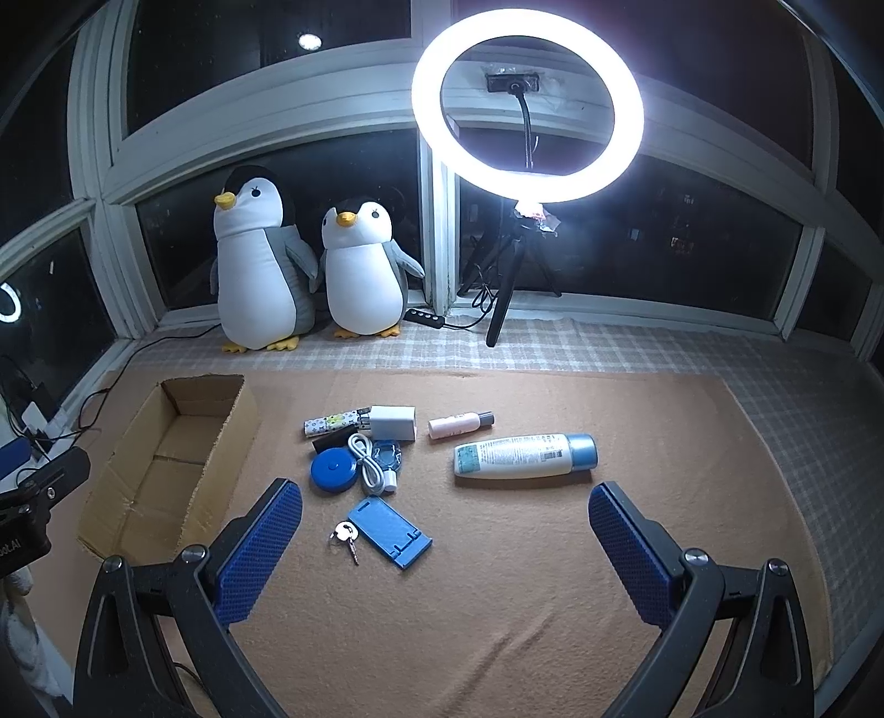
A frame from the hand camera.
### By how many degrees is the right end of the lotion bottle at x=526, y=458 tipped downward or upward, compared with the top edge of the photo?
4° up.

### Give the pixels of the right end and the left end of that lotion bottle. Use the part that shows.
x=598, y=451 and x=453, y=461

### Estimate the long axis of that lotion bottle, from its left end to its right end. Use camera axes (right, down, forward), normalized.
(1.00, -0.05, -0.07)

